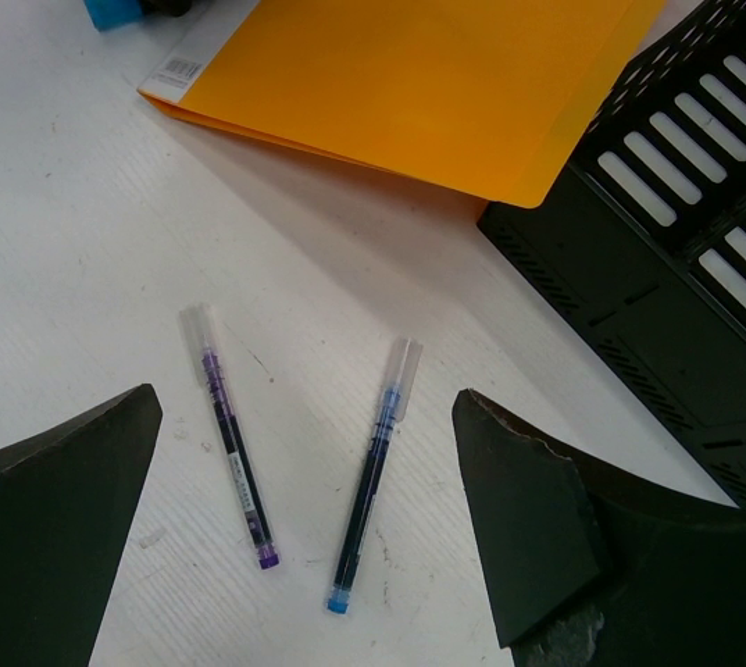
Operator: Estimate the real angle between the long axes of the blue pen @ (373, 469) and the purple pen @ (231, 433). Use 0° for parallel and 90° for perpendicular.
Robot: 36°.
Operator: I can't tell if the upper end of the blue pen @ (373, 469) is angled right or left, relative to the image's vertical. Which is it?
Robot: Right.
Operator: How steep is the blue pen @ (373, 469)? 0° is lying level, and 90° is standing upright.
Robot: 3°.
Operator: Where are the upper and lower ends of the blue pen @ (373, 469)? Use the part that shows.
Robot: (409, 339) and (334, 612)
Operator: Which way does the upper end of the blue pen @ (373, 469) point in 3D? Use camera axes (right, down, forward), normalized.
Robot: (0.27, -0.90, 0.34)
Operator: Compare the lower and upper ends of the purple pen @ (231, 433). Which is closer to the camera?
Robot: Lower.
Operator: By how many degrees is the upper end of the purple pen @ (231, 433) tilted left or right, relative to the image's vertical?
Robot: Left by 16°.
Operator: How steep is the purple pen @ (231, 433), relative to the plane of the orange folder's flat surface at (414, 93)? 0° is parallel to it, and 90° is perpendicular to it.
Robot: 10°.
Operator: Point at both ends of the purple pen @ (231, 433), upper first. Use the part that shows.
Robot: (194, 306) and (270, 567)
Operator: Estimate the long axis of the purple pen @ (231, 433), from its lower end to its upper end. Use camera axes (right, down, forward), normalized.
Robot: (-0.35, -0.89, 0.28)
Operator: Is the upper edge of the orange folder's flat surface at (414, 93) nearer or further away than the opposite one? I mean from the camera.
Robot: Further away.
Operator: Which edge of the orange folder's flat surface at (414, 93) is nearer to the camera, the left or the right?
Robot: Right.
